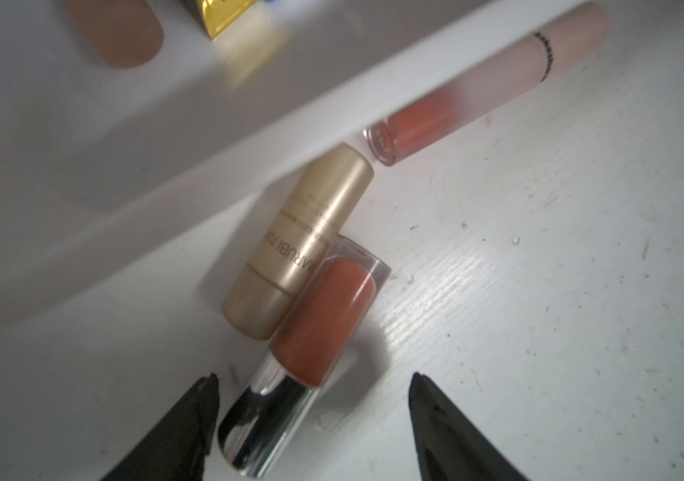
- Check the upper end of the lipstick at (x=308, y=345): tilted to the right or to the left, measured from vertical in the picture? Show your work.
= Ends: upper (x=365, y=249); lower (x=235, y=470)
Result: to the right
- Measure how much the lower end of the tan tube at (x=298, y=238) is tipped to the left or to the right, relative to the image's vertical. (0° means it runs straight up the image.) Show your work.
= Ends: lower (x=240, y=331); upper (x=354, y=149)
Result: 32° to the left
